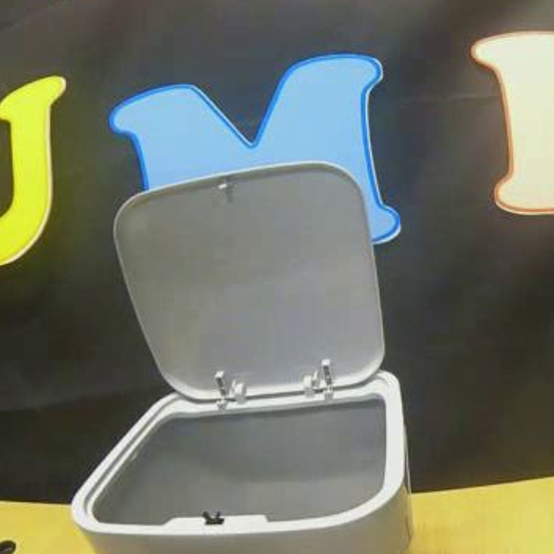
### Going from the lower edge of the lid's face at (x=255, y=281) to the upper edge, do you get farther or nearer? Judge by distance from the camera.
Nearer.

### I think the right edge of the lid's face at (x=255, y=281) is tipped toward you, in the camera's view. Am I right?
Yes.

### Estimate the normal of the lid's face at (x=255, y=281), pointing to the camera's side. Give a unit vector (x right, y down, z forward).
(-0.15, 0.29, -0.94)

